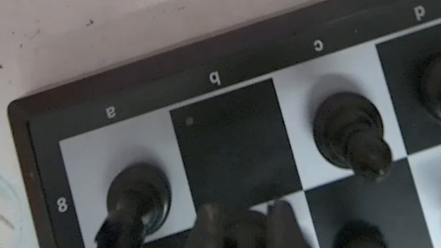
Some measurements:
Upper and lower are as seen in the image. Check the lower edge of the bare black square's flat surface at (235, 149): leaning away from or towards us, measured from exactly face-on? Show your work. Normal (right, down, forward): (-0.05, 0.23, -0.97)
Result: Away.
